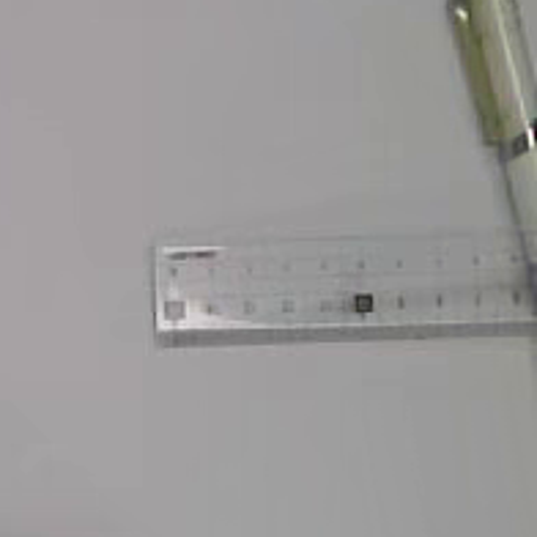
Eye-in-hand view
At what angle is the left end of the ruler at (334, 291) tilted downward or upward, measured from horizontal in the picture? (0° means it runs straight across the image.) 3 degrees down
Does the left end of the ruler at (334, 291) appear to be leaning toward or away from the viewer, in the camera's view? Toward
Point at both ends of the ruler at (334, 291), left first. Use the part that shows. (154, 300) and (534, 280)
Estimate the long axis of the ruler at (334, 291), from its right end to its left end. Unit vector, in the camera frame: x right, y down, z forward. [-0.92, 0.05, -0.40]
